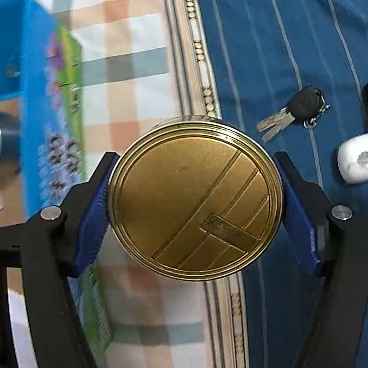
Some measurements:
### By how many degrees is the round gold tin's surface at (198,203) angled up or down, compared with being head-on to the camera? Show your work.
Normal (right, down, forward): (-0.08, 0.18, -0.98)
Result: down by 14°

